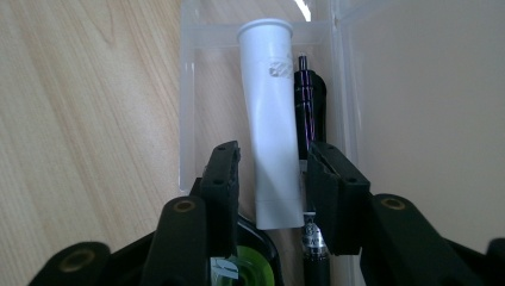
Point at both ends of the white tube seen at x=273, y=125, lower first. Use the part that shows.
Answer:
x=282, y=227 and x=263, y=19
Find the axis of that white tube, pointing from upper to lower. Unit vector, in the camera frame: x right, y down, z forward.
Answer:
x=0.08, y=0.99, z=-0.09
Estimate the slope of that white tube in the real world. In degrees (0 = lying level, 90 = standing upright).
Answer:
1 deg
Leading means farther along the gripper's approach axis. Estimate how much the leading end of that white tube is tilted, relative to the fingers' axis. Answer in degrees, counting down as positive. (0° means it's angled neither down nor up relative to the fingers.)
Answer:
-67
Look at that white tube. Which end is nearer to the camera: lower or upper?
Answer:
lower
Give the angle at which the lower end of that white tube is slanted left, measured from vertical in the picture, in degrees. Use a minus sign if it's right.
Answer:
-5
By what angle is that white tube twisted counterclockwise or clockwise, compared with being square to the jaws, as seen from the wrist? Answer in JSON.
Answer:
{"direction": "counterclockwise", "degrees": 5}
